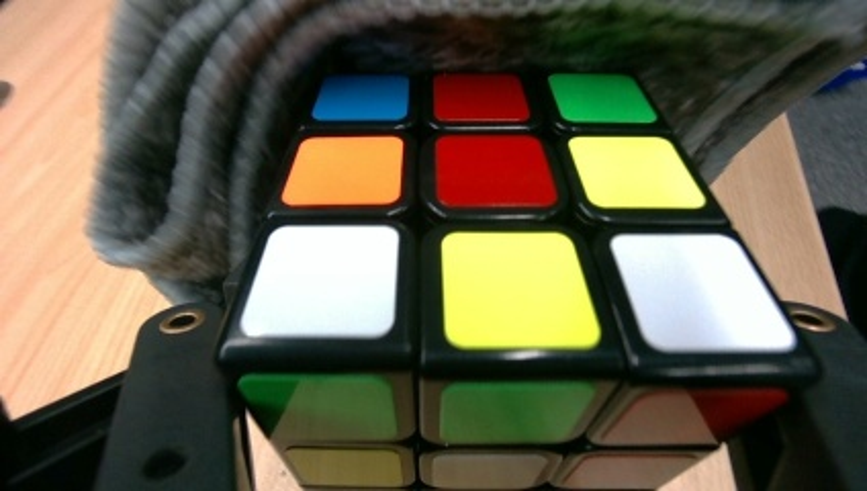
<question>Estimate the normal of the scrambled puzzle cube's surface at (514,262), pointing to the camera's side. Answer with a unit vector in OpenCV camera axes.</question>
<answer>x=0.00, y=-0.60, z=-0.80</answer>
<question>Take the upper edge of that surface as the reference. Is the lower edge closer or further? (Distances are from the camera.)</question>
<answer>Closer</answer>
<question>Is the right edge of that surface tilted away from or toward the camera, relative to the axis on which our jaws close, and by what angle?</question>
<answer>0 deg</answer>
